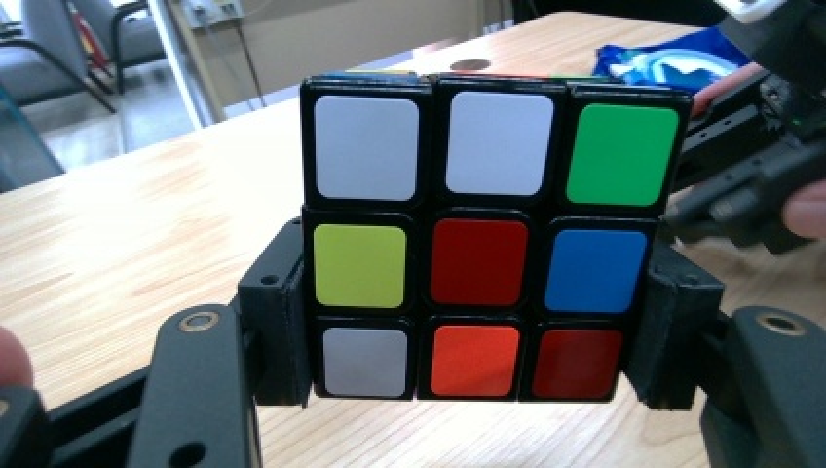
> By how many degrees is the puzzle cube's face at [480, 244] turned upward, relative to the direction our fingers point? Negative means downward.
0
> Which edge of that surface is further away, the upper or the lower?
the lower edge
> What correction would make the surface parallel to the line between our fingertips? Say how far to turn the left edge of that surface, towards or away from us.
turn it towards us by 2 degrees
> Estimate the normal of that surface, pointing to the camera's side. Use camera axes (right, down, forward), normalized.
(-0.04, 0.31, -0.95)
